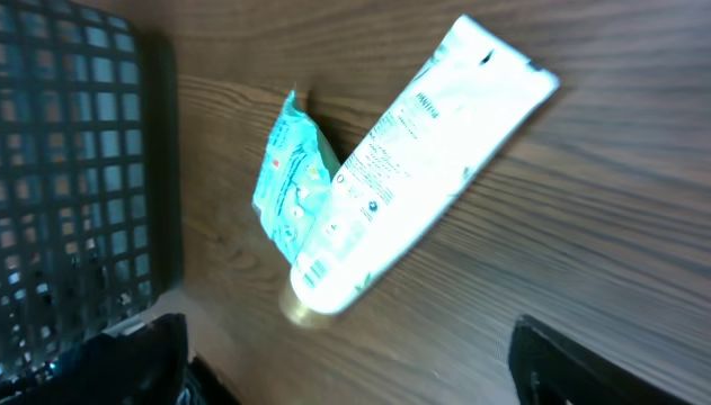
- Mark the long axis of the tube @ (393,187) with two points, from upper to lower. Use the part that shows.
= (509,42) and (288,318)
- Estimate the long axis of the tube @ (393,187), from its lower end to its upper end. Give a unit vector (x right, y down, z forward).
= (0.52, -0.70, -0.49)
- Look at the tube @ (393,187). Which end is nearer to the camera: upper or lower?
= Upper.
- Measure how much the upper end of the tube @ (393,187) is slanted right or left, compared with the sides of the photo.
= 39 degrees right.
